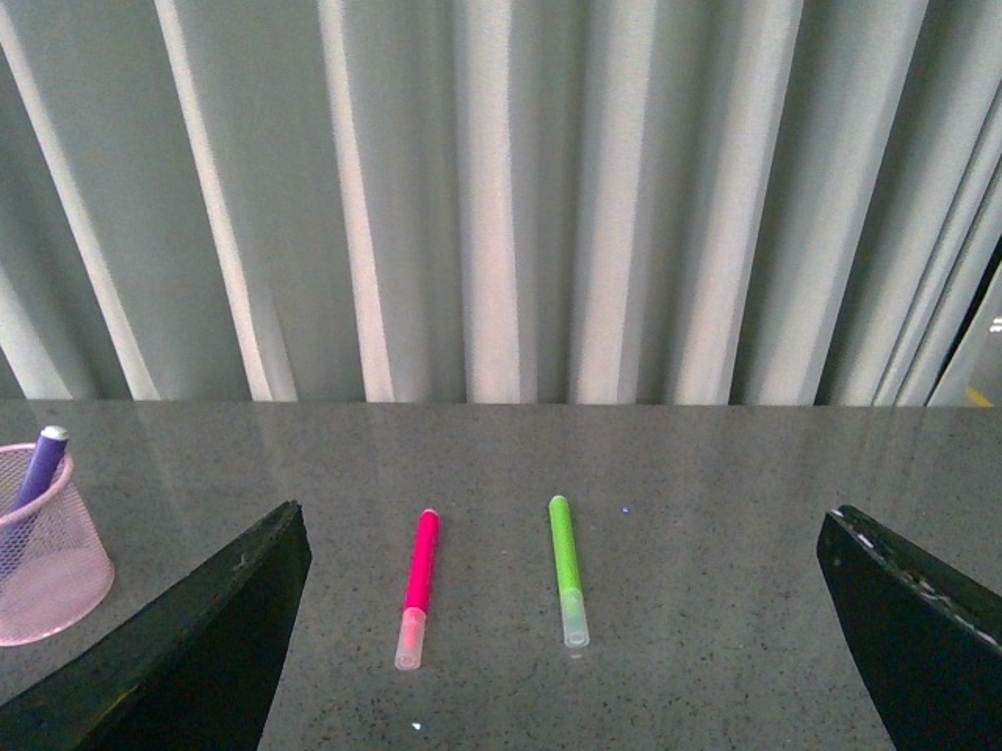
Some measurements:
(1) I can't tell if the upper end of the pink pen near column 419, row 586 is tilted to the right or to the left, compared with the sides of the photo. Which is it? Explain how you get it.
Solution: Ends: upper column 430, row 509; lower column 406, row 669
Result: To the right
